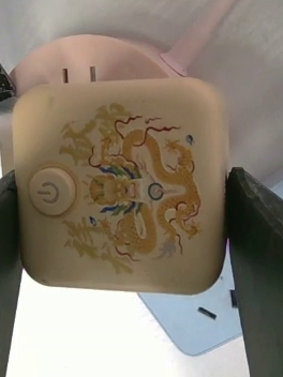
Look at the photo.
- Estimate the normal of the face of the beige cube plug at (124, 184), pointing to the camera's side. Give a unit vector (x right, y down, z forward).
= (-0.08, 0.13, -0.99)
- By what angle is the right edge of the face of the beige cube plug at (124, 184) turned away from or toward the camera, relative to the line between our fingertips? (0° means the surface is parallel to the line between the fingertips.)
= toward by 6°
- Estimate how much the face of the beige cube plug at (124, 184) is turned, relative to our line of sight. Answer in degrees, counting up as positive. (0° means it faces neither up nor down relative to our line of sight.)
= -7
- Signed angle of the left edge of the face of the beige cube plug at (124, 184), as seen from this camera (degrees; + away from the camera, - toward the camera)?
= 7
